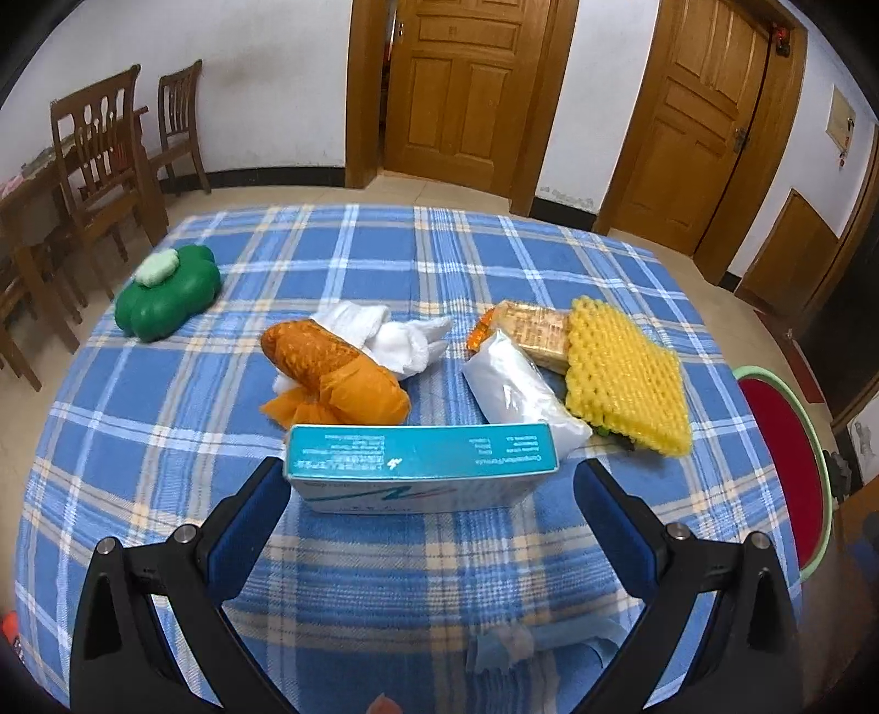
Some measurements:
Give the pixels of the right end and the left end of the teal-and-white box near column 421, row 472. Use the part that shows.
column 558, row 465 and column 285, row 467
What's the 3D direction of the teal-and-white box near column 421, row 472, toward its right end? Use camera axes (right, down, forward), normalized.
(0.99, 0.02, 0.14)
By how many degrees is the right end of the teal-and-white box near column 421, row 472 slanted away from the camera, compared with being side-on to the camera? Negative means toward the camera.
6
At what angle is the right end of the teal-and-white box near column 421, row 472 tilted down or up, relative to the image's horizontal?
1 deg up
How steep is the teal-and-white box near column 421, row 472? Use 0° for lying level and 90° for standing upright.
1 deg
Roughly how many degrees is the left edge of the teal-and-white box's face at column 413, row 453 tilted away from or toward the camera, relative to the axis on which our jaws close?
5 deg toward the camera
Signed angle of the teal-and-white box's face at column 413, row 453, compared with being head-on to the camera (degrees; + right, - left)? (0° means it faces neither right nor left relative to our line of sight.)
3
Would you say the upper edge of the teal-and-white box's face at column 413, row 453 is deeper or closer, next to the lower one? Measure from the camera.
Deeper
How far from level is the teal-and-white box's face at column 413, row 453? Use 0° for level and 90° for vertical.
6 deg
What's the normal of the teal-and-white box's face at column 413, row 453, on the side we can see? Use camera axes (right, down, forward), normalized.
(0.12, -0.57, -0.81)
